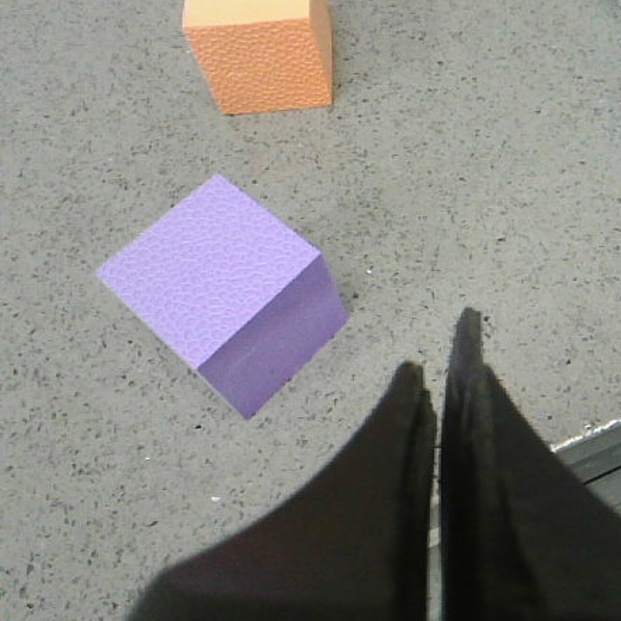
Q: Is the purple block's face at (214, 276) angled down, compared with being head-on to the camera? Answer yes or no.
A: no
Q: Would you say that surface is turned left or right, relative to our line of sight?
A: left
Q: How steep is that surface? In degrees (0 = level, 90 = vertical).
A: 0 deg
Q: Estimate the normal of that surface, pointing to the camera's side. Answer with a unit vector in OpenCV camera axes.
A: (-0.22, -0.44, -0.87)
